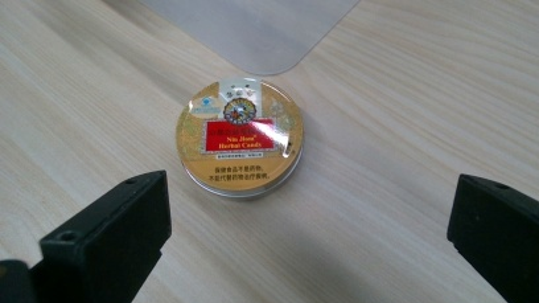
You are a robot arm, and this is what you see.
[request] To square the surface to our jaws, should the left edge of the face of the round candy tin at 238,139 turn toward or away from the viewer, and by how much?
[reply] 0 degrees
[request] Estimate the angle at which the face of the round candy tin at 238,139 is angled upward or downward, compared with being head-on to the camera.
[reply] Upward by 27 degrees
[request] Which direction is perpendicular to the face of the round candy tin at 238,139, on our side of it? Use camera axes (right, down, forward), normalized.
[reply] (-0.03, -0.41, -0.91)
